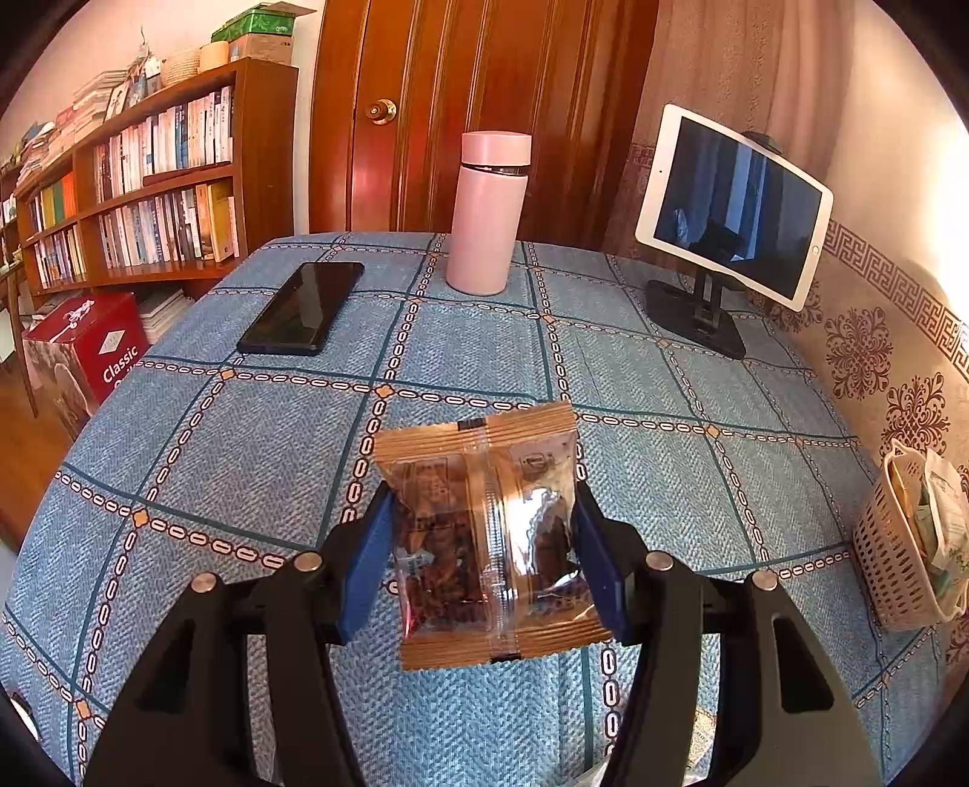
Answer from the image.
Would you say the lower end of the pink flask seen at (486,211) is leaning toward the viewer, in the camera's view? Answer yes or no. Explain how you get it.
Ends: lower (473,294); upper (500,129)
Axis, upper to lower (right, down, forward): [-0.15, 0.74, 0.66]
Result: No

